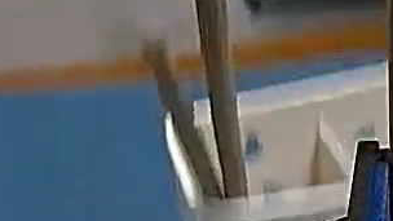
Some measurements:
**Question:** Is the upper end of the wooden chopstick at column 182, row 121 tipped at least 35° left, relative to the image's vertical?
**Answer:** No

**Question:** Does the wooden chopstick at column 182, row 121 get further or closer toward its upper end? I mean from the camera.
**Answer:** Closer

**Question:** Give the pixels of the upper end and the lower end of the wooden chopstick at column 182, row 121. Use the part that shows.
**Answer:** column 149, row 39 and column 217, row 202

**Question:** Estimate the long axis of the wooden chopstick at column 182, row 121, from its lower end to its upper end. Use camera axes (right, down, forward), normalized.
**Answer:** [-0.23, -0.60, -0.77]

